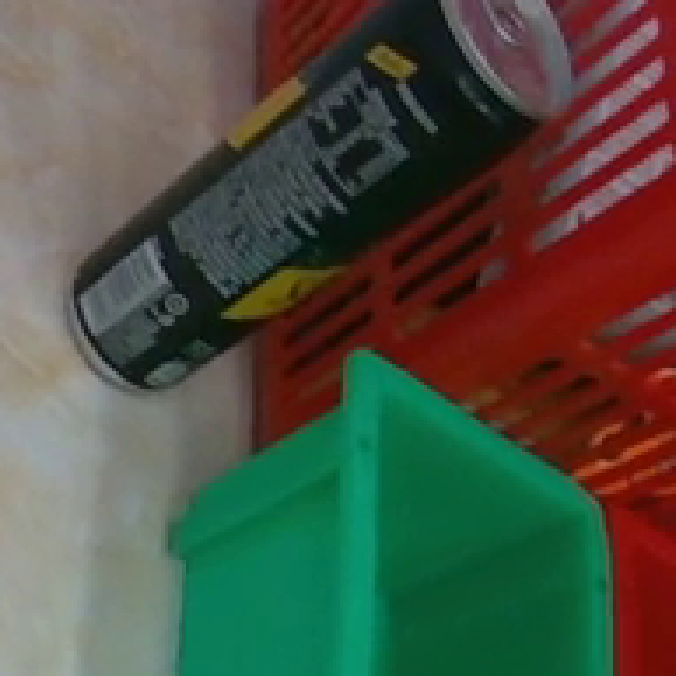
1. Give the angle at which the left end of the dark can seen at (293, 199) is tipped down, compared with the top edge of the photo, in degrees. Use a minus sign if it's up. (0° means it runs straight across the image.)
35
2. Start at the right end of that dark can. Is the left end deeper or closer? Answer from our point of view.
Deeper.
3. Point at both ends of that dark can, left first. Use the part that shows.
(81, 346) and (554, 18)
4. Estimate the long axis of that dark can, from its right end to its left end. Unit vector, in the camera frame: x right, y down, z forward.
x=-0.78, y=0.43, z=0.45
